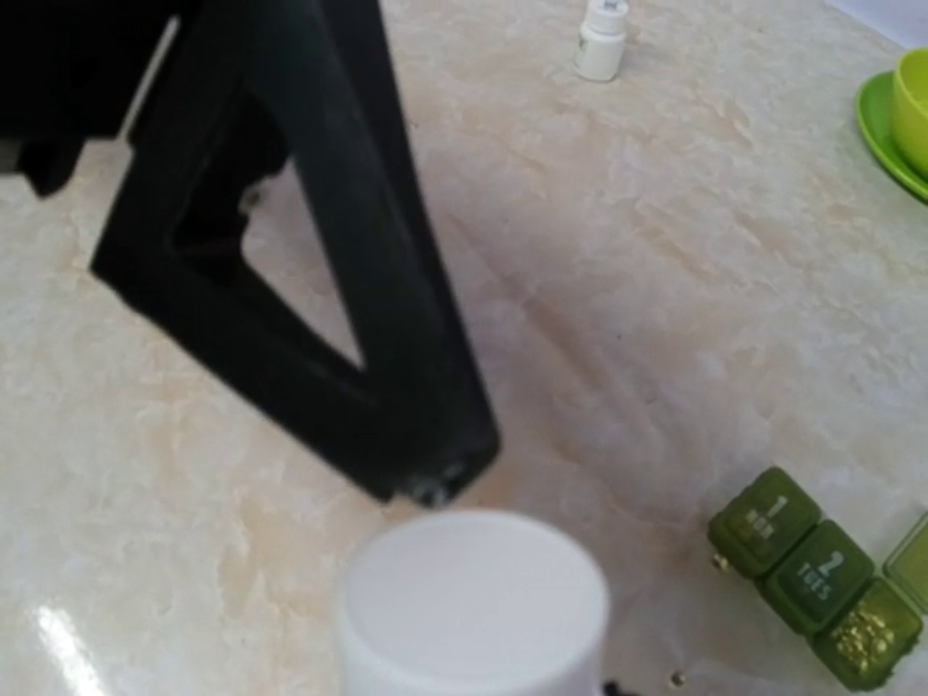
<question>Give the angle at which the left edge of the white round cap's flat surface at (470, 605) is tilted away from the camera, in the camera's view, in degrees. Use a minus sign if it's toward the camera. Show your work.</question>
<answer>Normal (right, down, forward): x=0.03, y=-0.91, z=-0.41
Result: -3</answer>
